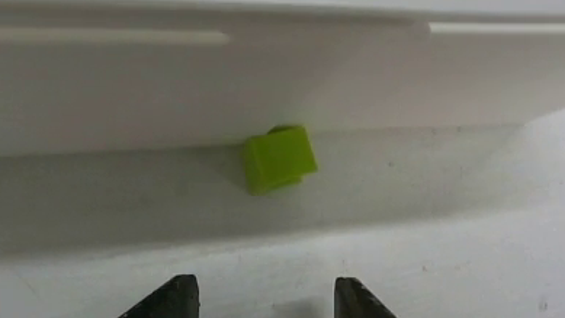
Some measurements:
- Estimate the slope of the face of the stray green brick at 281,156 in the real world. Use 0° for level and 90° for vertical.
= 7°.
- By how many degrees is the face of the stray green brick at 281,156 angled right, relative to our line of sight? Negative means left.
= 11
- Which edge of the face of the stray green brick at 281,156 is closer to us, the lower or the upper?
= Lower.
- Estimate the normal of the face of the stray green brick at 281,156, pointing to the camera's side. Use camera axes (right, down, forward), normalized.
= x=0.19, y=-0.15, z=-0.97
